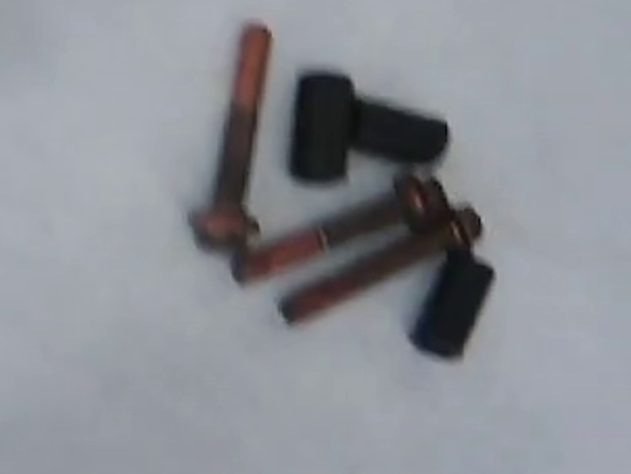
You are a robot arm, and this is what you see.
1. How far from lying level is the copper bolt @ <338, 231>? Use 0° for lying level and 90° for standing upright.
6°.
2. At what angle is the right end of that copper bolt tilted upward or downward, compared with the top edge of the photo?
Up by 22°.
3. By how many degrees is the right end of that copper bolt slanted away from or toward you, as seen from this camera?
Away by 23°.
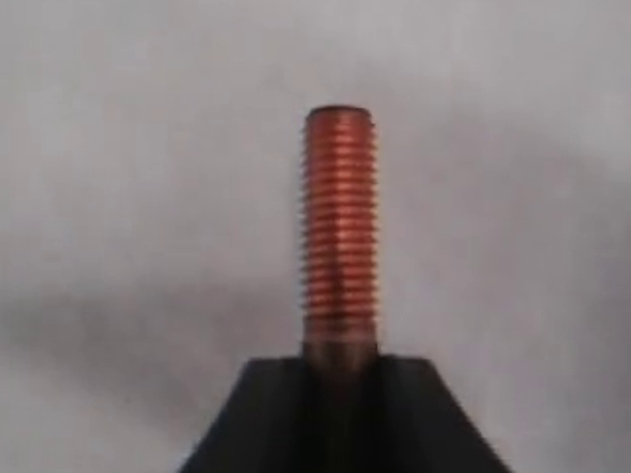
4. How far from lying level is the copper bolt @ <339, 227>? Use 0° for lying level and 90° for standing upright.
17°.
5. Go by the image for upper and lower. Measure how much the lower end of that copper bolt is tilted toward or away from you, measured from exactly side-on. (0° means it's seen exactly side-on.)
Toward by 7°.
